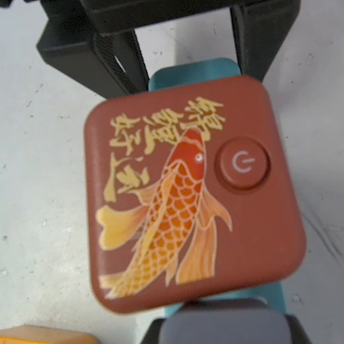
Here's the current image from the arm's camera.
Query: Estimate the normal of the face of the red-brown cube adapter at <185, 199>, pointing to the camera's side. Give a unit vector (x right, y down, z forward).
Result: (-0.17, -0.28, -0.94)
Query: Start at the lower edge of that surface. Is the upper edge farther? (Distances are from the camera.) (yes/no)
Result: Yes.
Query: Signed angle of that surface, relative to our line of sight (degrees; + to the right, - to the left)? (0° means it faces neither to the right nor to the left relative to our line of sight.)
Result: -8
